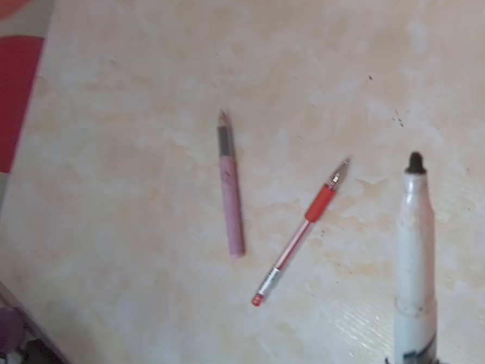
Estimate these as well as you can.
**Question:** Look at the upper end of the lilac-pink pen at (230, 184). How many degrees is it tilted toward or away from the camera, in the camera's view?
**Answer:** away by 12 degrees

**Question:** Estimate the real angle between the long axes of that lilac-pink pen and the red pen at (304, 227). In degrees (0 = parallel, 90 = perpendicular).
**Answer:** 51 degrees

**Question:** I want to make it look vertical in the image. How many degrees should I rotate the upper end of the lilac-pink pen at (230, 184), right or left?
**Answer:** turn it right by 6 degrees

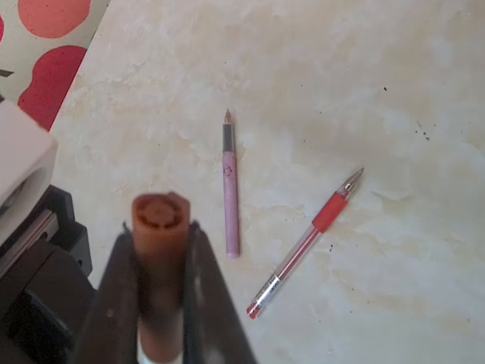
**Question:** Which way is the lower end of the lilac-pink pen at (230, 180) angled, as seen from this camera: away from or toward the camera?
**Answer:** toward

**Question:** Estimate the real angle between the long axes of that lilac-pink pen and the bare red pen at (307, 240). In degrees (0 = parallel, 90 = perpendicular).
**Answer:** 51 degrees

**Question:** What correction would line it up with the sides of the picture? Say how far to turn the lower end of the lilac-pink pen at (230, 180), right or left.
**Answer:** turn it left by 2 degrees

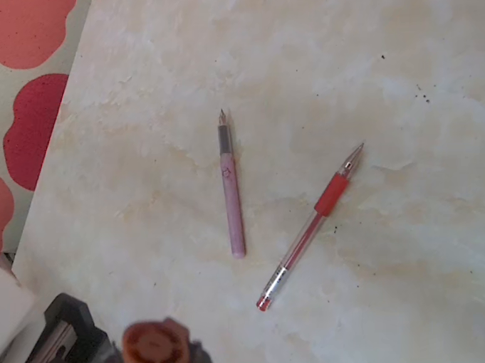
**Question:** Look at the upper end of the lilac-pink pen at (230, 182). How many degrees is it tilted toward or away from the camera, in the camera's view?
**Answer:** away by 16 degrees

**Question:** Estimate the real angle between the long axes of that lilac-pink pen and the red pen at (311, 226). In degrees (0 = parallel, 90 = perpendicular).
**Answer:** 51 degrees

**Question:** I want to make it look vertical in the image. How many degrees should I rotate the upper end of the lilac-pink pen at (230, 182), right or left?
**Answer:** turn it right by 7 degrees

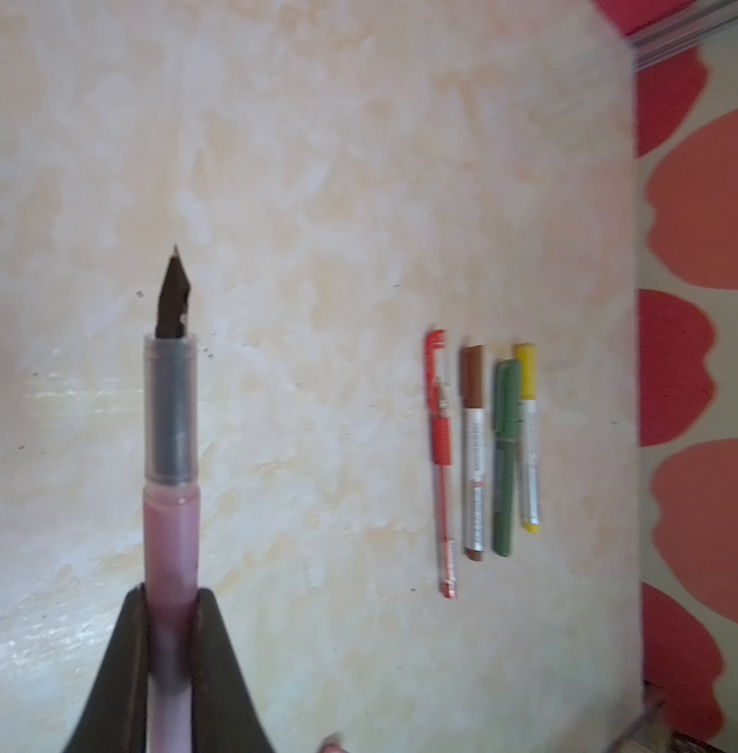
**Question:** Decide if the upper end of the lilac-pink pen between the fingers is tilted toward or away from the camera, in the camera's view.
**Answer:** toward

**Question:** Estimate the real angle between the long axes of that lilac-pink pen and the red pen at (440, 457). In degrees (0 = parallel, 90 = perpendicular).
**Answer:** 8 degrees

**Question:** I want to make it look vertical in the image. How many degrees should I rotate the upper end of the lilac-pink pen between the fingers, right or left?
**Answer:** 0 degrees

